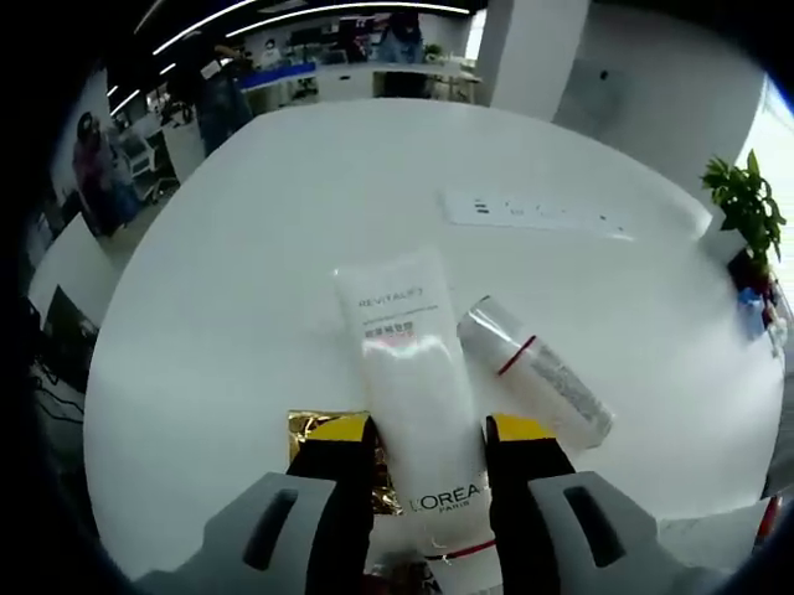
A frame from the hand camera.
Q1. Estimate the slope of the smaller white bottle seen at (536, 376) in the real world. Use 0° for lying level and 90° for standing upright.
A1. 0 degrees

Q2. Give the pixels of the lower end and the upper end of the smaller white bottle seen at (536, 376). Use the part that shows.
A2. (599, 443) and (469, 310)

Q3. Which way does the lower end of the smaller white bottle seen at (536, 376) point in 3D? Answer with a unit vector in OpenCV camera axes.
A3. (0.61, 0.66, -0.45)

